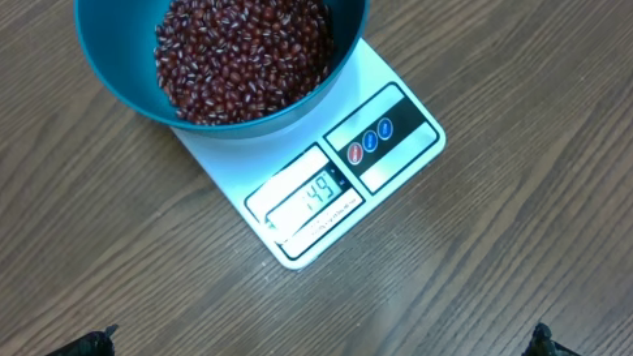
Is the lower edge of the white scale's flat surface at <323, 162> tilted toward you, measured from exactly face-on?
yep
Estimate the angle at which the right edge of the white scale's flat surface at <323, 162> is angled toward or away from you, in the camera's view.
3 degrees away from me
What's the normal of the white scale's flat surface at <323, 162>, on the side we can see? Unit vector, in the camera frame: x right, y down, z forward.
[0.03, -0.18, -0.98]
